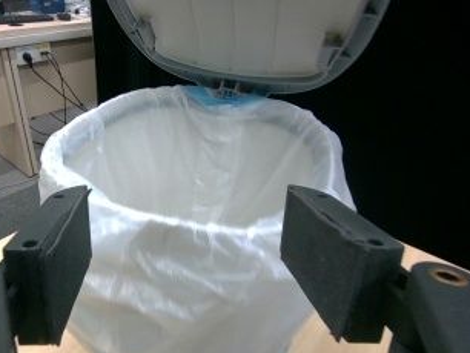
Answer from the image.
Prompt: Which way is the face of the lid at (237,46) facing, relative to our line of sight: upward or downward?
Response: Downward

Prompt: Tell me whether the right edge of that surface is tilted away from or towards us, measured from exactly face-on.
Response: Towards us

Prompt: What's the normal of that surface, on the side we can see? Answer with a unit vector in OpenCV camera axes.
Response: (-0.25, 0.87, -0.43)

